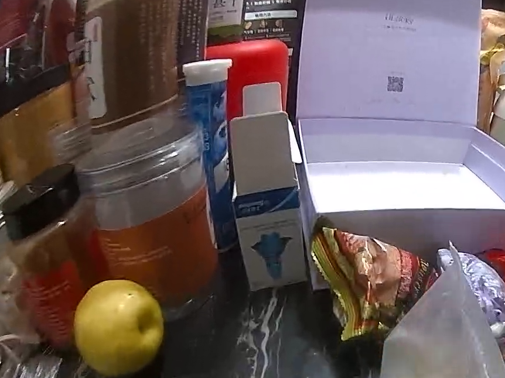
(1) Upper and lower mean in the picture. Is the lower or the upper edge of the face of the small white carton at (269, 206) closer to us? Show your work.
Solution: Normal (right, down, forward): x=0.02, y=0.42, z=-0.91
Result: Upper
